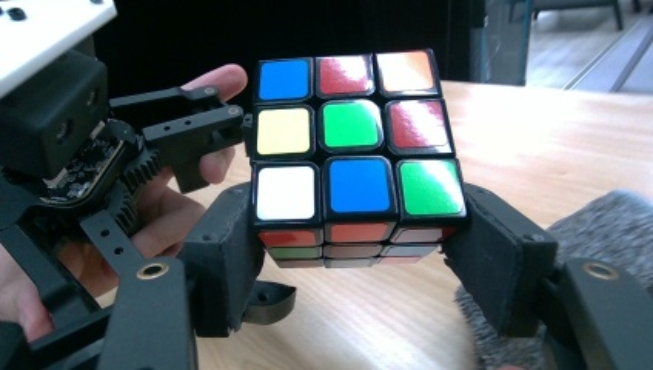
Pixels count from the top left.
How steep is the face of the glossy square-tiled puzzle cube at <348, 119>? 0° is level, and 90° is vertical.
37 deg
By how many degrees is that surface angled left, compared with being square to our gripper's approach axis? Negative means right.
1
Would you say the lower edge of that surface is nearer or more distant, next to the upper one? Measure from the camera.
nearer
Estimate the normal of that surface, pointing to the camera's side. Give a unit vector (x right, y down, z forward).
[-0.01, -0.38, -0.93]
